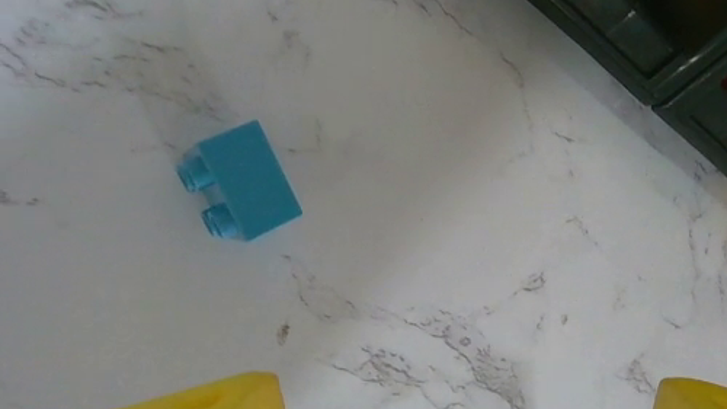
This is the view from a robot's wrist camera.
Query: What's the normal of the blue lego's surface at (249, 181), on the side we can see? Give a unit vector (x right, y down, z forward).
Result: (0.38, -0.02, -0.92)
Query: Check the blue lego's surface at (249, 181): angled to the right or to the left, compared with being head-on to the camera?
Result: right
